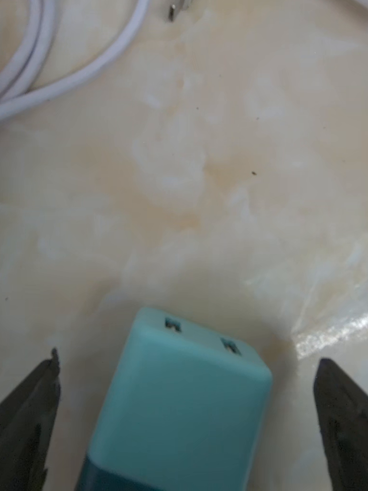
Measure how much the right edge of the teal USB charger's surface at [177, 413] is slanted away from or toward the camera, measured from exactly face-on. Away by 4 degrees
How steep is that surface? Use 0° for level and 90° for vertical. 7 degrees
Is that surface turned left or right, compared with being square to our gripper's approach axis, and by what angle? Right by 7 degrees
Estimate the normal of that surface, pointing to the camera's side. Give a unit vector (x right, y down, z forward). (0.08, -0.02, -1.00)
